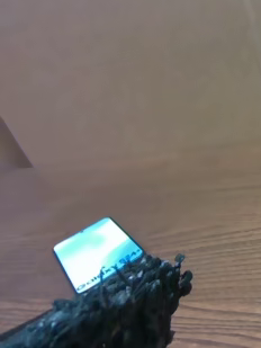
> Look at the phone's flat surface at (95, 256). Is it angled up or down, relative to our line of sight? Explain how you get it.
Normal (right, down, forward): (-0.43, -0.84, -0.32)
Result: Up.
